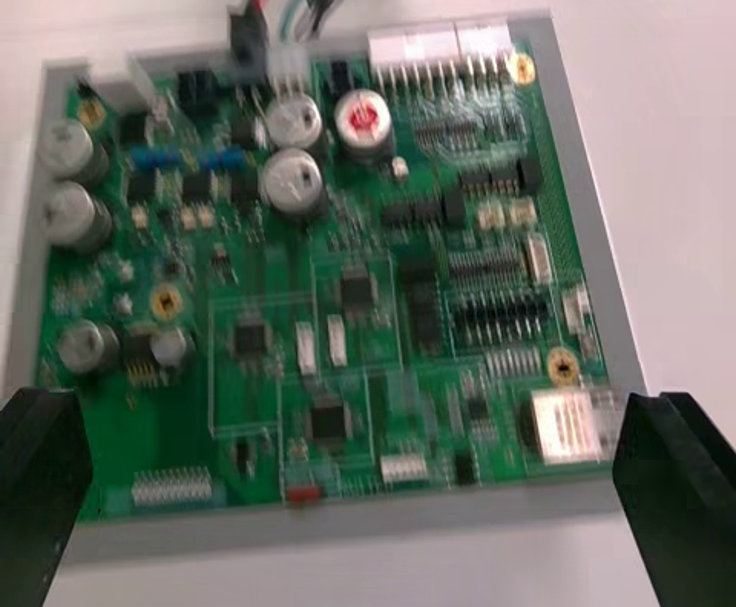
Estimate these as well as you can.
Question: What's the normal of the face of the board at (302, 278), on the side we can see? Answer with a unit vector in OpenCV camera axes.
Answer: (-0.04, -0.10, -0.99)

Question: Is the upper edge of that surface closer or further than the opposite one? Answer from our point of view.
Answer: further

